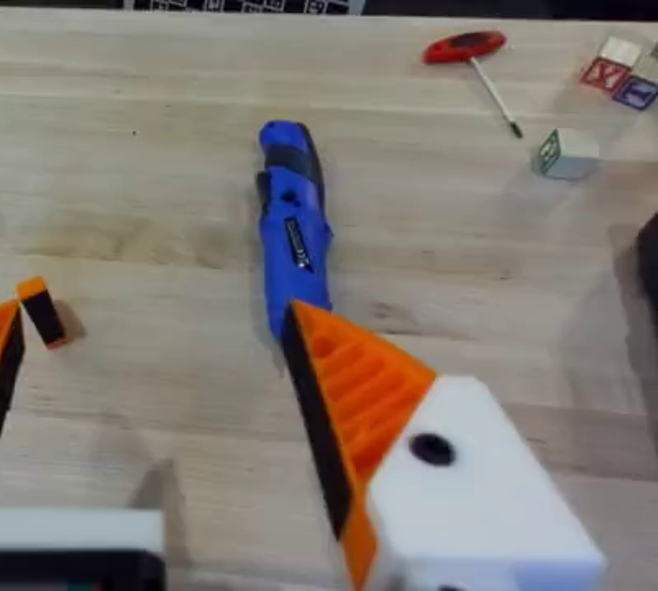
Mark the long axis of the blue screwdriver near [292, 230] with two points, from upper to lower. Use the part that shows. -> [286, 118] and [298, 339]
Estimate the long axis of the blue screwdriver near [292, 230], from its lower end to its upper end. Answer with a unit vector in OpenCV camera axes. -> (-0.07, -0.88, 0.47)
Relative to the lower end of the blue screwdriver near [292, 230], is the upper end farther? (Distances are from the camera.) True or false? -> true
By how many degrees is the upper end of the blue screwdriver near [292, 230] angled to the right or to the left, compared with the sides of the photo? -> left by 3°
